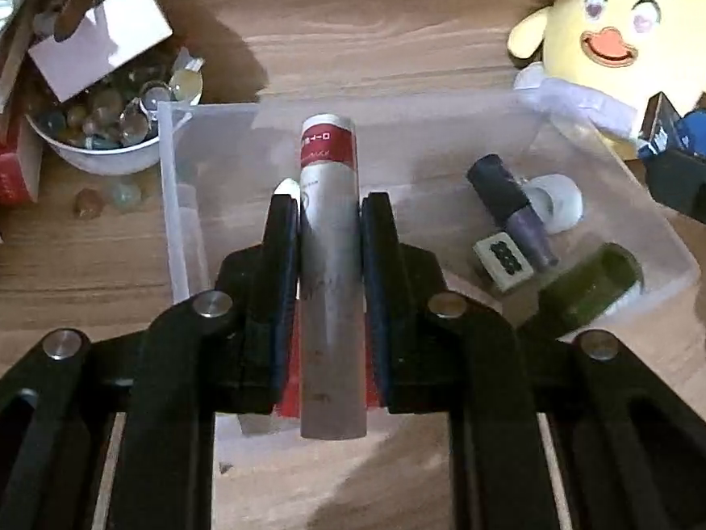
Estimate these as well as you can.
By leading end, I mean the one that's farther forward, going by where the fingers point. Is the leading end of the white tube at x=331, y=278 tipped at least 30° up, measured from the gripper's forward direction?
Yes.

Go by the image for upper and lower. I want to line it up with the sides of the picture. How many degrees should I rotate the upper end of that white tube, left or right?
Turn it 1° right.

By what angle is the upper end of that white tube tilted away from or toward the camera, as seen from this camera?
14° away from the camera.

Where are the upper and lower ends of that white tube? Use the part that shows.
x=327, y=114 and x=335, y=439

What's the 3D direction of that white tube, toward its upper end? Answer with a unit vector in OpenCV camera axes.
x=-0.04, y=-0.97, z=0.24

